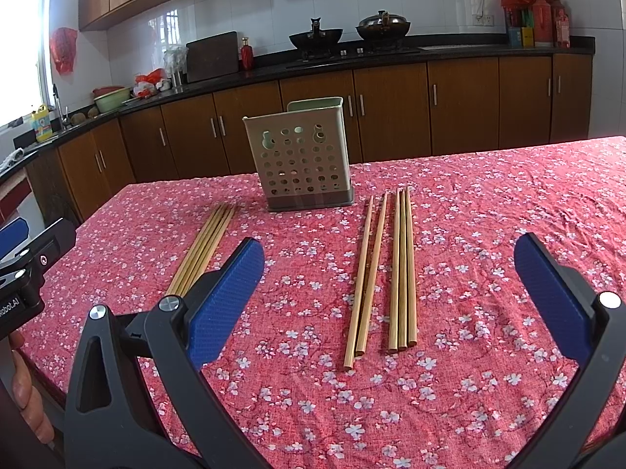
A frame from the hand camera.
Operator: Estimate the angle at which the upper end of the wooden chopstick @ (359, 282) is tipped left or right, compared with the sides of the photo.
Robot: 8° right
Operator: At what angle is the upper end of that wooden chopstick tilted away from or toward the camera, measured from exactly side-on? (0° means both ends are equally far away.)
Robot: 47° away from the camera
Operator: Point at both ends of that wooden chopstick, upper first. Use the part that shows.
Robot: (371, 195) and (348, 368)
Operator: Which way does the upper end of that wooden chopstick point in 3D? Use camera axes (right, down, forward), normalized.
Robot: [0.24, -0.61, 0.76]
